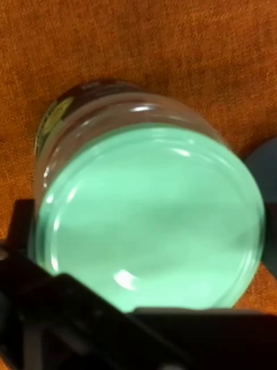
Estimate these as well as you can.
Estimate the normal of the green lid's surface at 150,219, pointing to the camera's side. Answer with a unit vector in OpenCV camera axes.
x=0.21, y=0.24, z=-0.95

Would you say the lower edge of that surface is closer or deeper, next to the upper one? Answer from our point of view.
deeper

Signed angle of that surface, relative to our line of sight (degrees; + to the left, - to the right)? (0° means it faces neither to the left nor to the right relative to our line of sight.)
-14

